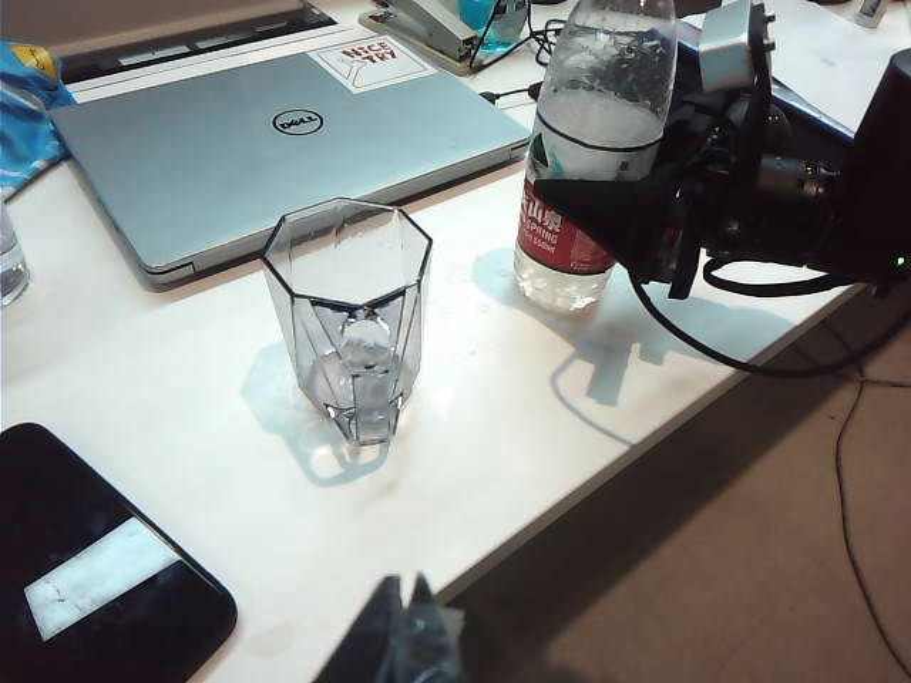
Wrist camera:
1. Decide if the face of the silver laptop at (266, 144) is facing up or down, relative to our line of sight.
Up
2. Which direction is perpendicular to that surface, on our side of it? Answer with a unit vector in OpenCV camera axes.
x=0.07, y=-0.66, z=-0.74
